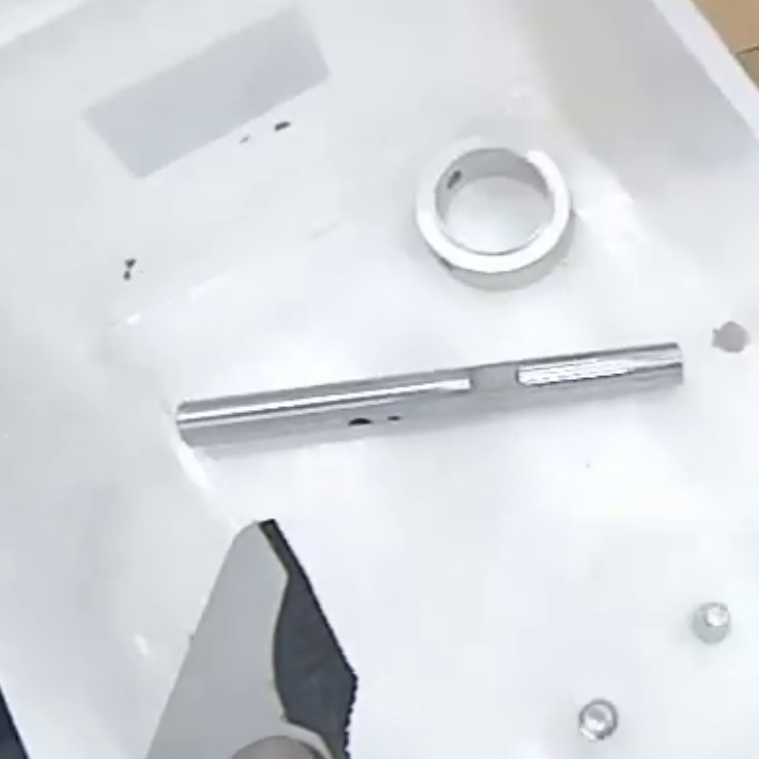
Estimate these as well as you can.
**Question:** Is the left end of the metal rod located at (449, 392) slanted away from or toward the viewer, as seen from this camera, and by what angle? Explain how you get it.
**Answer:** Ends: left (177, 429); right (683, 362)
Axis, right to left (right, down, forward): x=-0.97, y=0.14, z=0.21
Result: 9 deg away

